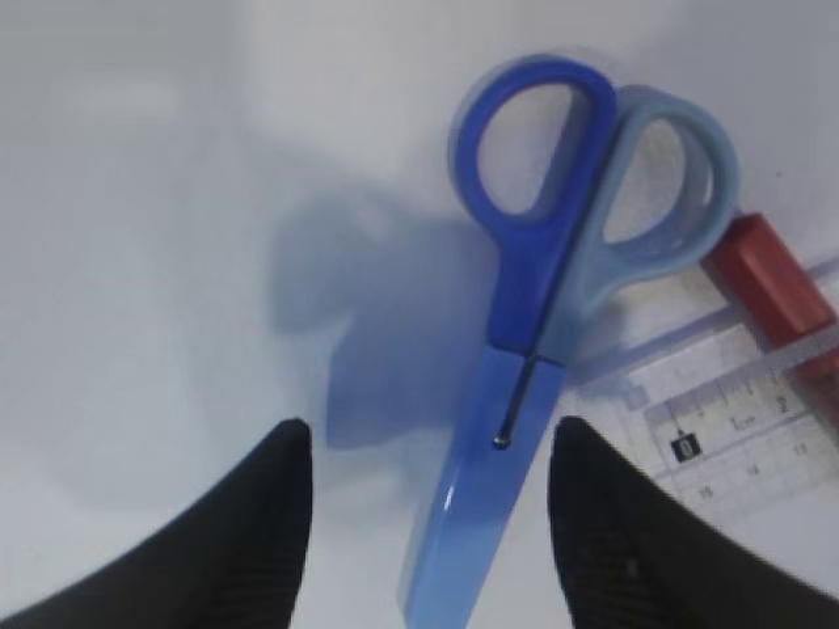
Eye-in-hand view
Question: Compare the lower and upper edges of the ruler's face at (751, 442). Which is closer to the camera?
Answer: The upper edge

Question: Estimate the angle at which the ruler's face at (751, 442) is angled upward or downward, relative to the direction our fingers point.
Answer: Downward by 8°

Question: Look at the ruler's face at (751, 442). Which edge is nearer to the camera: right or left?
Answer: The left edge

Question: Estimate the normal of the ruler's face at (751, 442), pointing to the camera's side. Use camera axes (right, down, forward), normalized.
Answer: [0.14, 0.52, -0.85]

